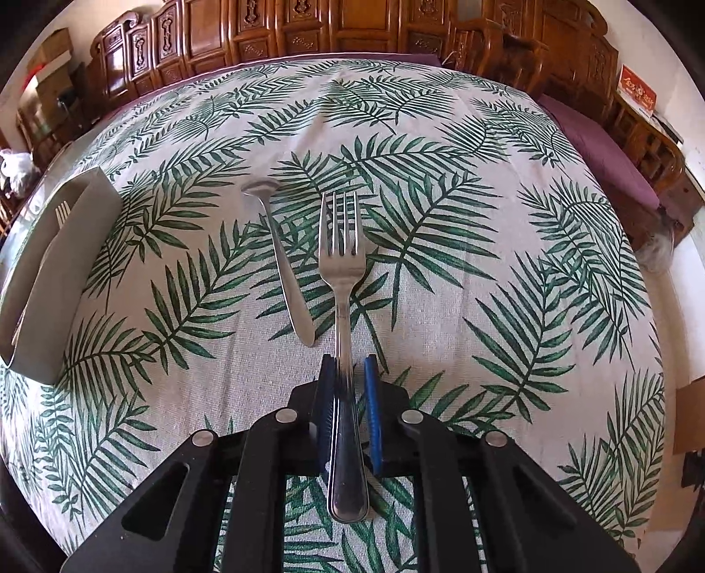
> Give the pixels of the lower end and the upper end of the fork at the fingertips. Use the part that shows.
(348,522) and (342,191)
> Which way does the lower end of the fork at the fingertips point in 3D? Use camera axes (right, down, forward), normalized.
x=0.03, y=0.86, z=-0.51
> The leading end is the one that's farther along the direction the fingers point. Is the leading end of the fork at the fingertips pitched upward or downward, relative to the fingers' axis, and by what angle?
47 deg upward
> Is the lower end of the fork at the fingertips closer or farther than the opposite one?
closer
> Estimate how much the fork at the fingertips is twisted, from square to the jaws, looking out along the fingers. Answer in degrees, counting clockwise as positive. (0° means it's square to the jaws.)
-2
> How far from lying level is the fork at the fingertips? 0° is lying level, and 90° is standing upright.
2 deg
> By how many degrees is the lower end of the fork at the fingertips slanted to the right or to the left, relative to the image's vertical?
1 deg to the right
